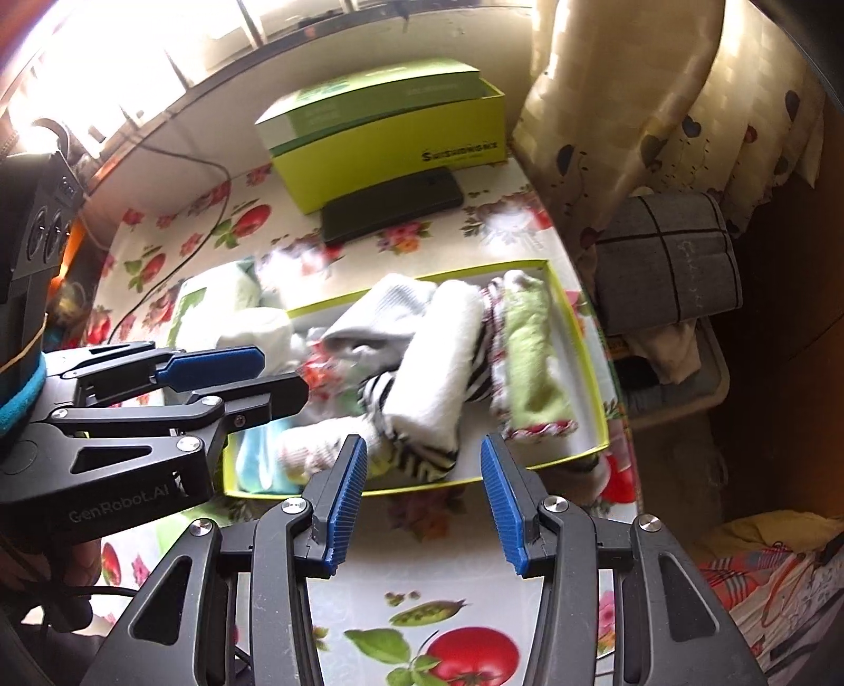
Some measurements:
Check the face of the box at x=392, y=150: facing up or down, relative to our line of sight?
Down.
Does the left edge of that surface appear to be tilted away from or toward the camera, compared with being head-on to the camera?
Toward the camera.
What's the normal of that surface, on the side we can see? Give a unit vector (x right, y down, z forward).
x=0.19, y=0.86, z=-0.46
